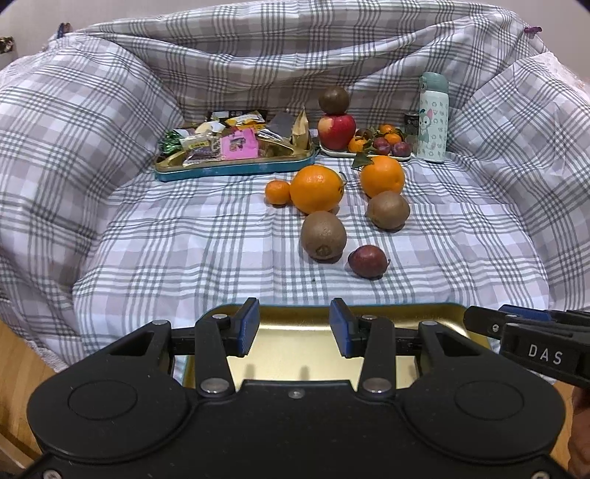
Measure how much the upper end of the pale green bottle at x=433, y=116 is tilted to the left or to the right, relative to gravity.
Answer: 11 degrees to the left
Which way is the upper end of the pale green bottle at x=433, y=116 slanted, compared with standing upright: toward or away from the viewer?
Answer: away from the viewer
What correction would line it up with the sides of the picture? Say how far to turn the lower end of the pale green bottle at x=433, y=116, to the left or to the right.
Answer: turn it 2 degrees to the right
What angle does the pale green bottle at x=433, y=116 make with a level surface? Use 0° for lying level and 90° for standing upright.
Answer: 70 degrees
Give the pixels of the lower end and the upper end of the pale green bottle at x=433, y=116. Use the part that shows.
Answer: x=430, y=161 and x=433, y=71
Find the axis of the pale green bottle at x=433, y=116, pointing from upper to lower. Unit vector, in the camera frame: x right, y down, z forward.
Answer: (0.02, 0.91, 0.42)
